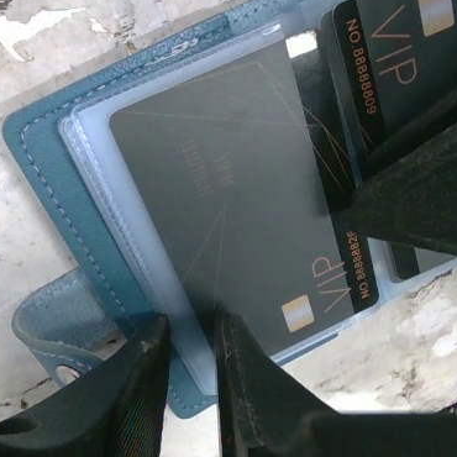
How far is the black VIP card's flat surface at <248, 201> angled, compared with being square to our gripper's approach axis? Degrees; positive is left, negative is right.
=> -18
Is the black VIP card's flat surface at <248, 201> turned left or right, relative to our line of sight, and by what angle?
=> Right by 21 degrees.
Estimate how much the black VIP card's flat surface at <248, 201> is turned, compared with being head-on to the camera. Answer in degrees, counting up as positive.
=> -17
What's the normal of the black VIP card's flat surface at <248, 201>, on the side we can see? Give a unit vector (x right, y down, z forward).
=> x=0.31, y=0.32, z=-0.90
